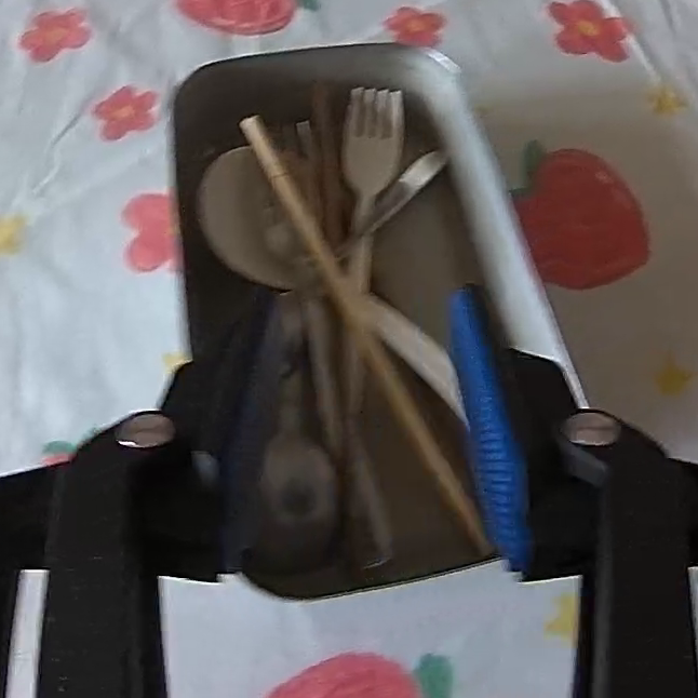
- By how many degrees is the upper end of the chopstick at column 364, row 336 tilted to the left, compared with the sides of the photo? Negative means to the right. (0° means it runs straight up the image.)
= 29
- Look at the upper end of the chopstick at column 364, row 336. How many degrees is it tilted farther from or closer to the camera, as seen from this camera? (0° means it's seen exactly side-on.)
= 6° farther from the camera
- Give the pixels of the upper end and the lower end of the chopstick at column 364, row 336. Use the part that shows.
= column 248, row 116 and column 488, row 550
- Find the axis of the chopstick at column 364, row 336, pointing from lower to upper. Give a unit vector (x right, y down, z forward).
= [-0.47, -0.88, 0.09]
